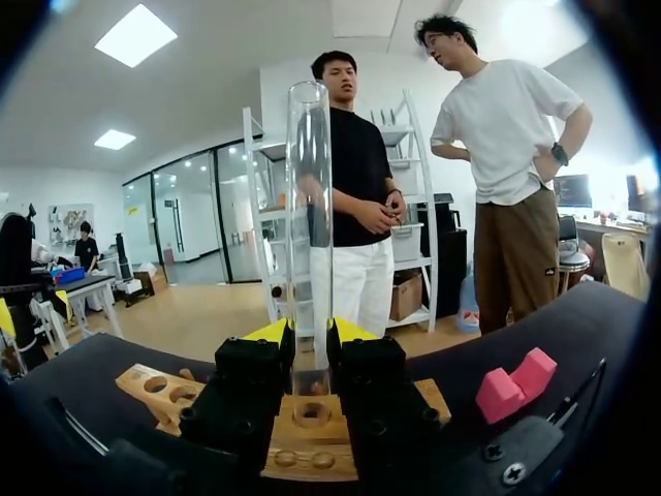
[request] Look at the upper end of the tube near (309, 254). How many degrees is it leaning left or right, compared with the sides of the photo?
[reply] Left by 1 deg
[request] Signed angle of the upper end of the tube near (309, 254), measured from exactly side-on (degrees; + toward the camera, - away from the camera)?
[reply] 0
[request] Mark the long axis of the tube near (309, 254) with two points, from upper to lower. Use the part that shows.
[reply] (308, 82) and (314, 425)
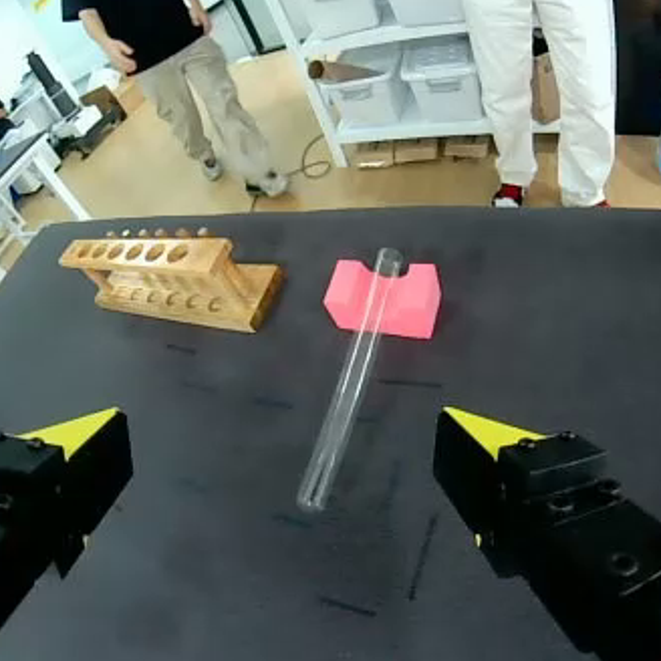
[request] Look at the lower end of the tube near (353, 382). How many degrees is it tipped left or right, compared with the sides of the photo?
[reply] Left by 18 deg
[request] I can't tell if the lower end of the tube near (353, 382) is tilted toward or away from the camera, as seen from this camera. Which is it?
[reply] Toward
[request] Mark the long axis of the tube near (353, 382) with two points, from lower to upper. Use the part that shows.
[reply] (308, 511) and (393, 249)
